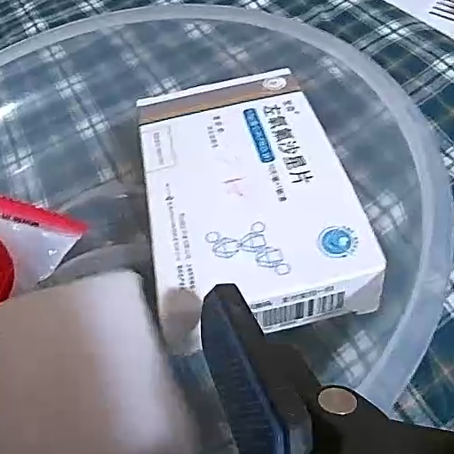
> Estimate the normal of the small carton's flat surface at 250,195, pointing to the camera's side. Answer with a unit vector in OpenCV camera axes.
x=-0.10, y=-0.63, z=-0.77
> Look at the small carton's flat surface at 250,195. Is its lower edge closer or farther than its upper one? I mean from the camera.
Closer.
